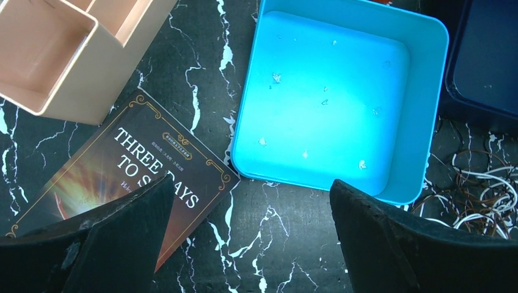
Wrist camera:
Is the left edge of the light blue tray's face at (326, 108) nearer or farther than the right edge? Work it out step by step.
Normal (right, down, forward): x=0.10, y=-0.01, z=-1.00
Result: nearer
